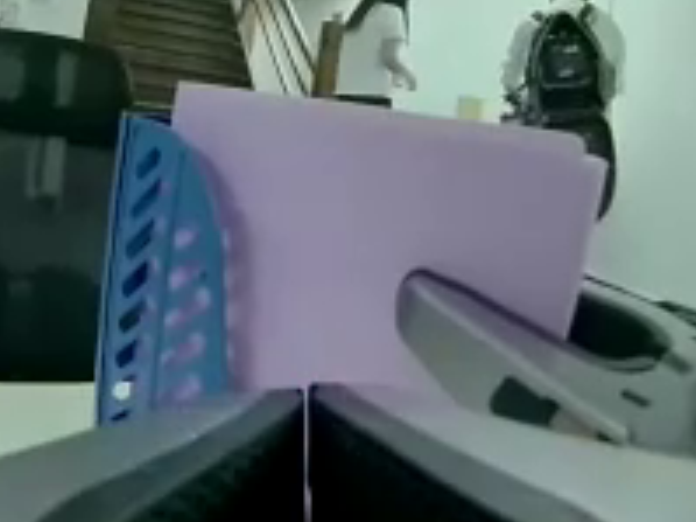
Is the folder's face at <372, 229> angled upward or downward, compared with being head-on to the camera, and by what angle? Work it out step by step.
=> Normal (right, down, forward): x=-0.51, y=0.13, z=-0.85
Result: 6 degrees down
